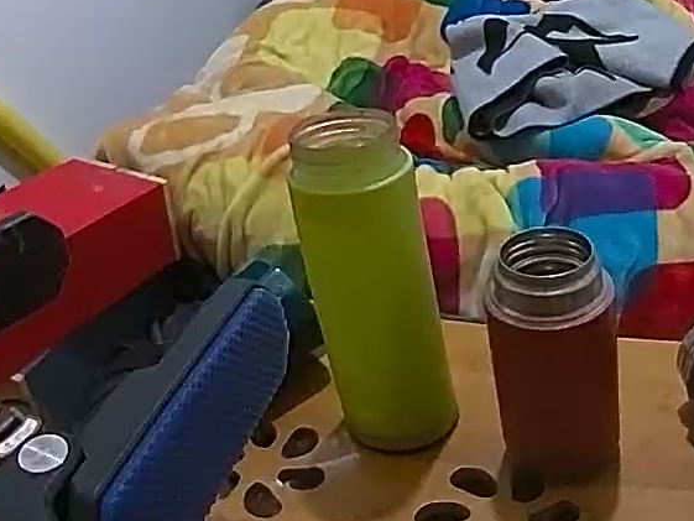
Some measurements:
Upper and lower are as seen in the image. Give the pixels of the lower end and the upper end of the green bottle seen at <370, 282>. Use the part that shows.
<406, 451> and <343, 111>
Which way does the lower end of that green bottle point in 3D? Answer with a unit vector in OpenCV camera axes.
x=0.15, y=0.87, z=0.47
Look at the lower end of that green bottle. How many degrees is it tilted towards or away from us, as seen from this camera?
31° away
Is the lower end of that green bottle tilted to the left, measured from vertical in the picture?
Nope
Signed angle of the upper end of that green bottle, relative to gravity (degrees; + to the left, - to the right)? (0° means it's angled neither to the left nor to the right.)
-2
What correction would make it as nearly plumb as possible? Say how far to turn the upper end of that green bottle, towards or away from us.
Turn it 4° towards us
